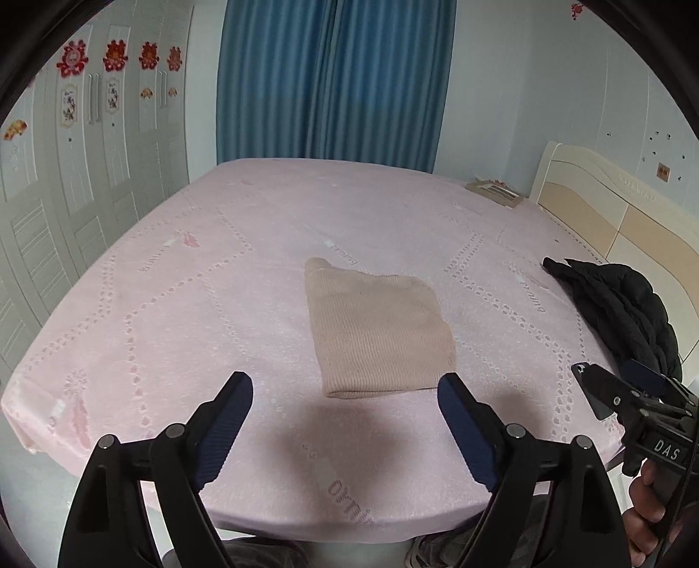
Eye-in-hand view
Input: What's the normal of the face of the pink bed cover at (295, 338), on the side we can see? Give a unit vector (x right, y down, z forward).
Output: (0.11, -0.80, -0.59)
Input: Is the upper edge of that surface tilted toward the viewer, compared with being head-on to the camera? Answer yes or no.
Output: No.
